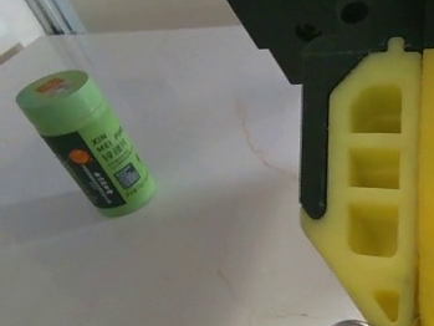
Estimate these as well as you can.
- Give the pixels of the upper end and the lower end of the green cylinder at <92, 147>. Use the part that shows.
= <40, 78> and <137, 208>
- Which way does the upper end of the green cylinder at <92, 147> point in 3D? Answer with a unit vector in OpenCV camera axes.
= (-0.37, -0.75, -0.54)
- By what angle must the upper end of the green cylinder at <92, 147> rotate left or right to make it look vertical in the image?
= Turn it 37 degrees right.
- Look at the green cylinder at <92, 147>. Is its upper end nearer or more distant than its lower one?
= Nearer.
